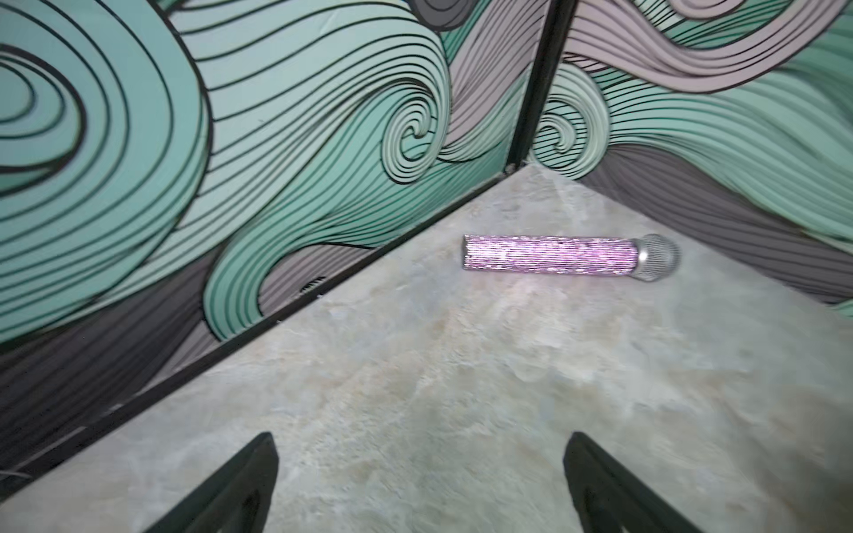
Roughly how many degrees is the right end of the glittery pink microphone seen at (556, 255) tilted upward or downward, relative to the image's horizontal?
3 degrees down
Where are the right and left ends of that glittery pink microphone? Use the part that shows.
(679, 262) and (462, 250)
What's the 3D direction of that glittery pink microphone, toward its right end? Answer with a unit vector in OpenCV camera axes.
x=1.00, y=0.05, z=0.02
